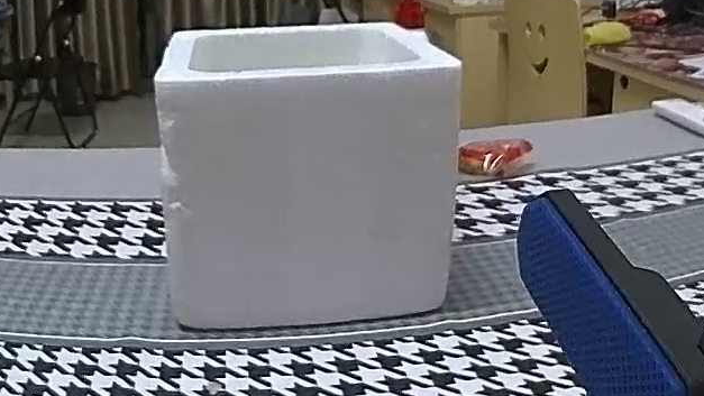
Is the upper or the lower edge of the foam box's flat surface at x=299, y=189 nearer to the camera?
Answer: Upper.
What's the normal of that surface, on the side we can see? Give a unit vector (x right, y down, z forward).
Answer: x=0.18, y=0.37, z=-0.91
